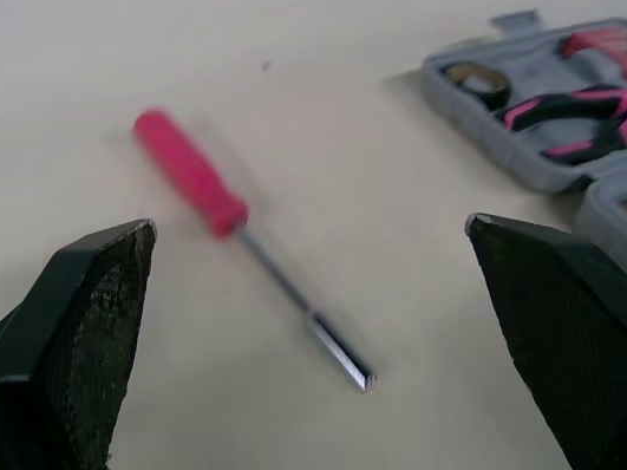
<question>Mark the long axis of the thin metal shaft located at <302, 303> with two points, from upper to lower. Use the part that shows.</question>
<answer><239, 227> and <371, 387></answer>
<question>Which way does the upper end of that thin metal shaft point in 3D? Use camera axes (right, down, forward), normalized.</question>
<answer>(-0.62, -0.65, 0.45)</answer>
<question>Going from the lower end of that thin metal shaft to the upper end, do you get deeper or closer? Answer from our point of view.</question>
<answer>deeper</answer>
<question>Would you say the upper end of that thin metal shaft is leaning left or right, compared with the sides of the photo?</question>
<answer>left</answer>
